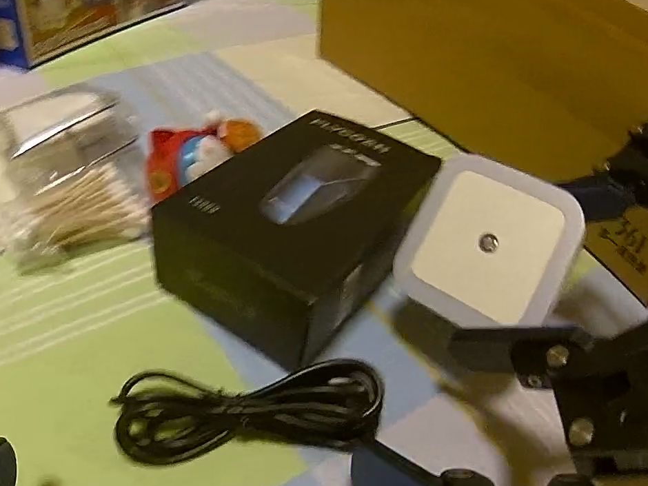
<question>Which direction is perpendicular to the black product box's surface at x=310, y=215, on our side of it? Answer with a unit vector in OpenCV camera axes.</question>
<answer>(0.16, -0.74, -0.65)</answer>
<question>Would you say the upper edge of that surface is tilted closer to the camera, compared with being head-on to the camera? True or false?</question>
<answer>False</answer>
